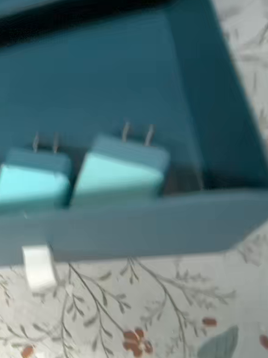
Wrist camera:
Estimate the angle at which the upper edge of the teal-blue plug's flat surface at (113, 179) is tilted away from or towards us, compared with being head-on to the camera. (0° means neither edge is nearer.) 5° away
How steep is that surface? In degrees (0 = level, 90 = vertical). 24°
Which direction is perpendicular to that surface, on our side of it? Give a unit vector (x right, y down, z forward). [0.03, -0.09, -1.00]
